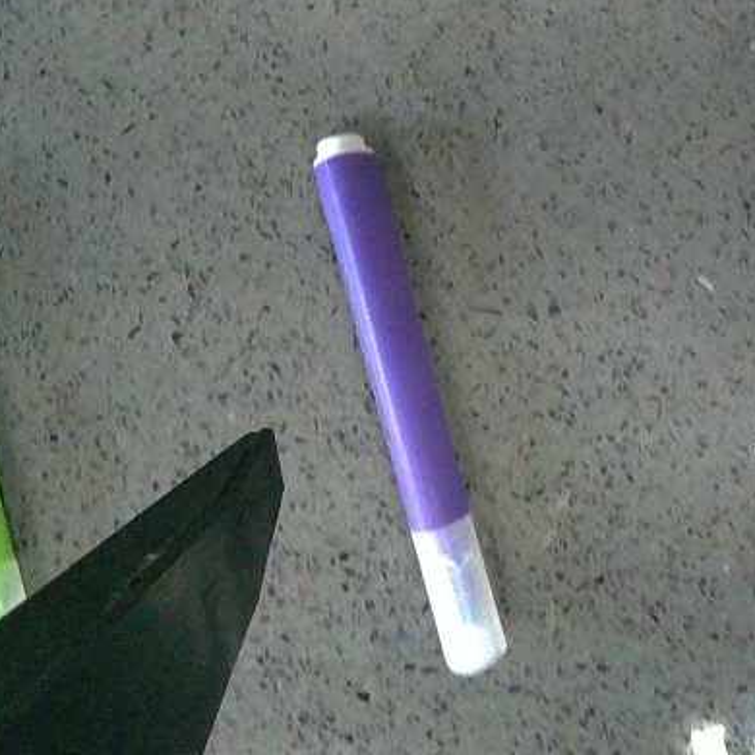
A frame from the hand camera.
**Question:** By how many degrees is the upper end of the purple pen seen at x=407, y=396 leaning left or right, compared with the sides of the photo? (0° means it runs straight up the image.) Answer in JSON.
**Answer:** {"direction": "left", "degrees": 15}

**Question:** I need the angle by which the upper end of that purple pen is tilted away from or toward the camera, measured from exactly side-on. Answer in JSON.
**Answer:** {"direction": "toward", "degrees": 3}

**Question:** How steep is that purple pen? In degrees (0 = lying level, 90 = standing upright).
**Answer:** 0°

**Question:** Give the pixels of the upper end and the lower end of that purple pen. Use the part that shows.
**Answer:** x=339, y=135 and x=480, y=672

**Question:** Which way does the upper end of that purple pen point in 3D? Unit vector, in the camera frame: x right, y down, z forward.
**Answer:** [-0.26, -0.97, -0.01]

